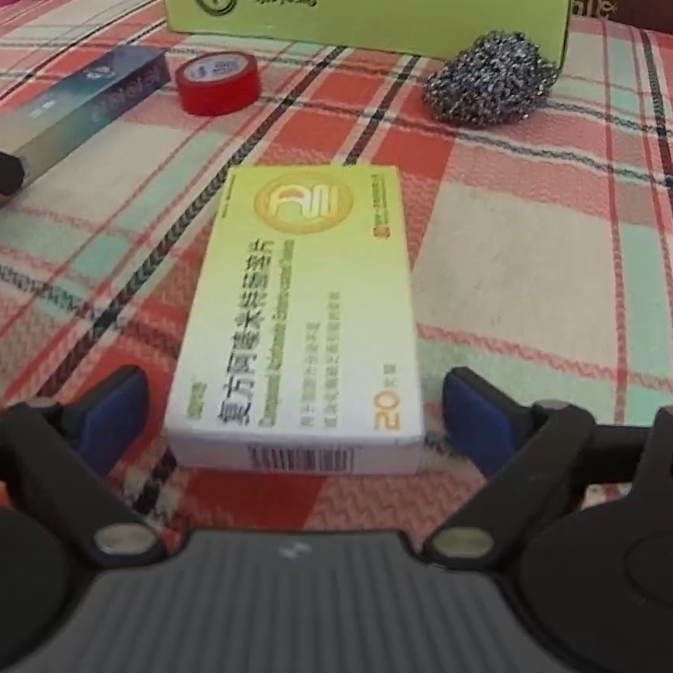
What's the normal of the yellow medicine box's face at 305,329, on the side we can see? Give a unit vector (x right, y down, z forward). (0.00, -0.64, -0.77)
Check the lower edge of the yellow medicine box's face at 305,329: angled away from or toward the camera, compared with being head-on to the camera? Toward
